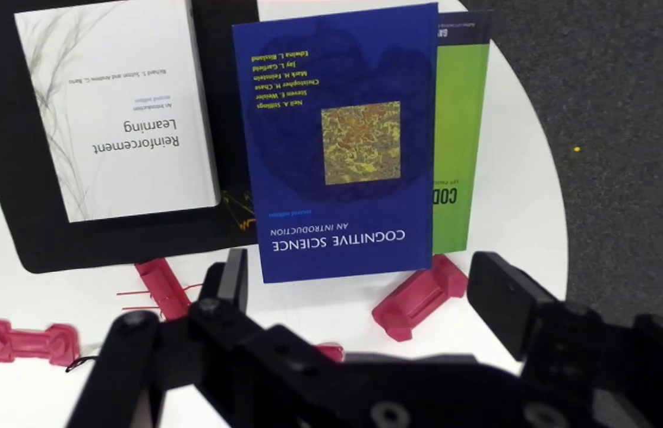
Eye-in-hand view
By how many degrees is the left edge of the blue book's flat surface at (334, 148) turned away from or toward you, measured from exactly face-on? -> 8 degrees toward.
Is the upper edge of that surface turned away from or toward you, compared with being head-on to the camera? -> Toward.
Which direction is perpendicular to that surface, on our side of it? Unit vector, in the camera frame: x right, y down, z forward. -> (0.13, 0.31, -0.94)
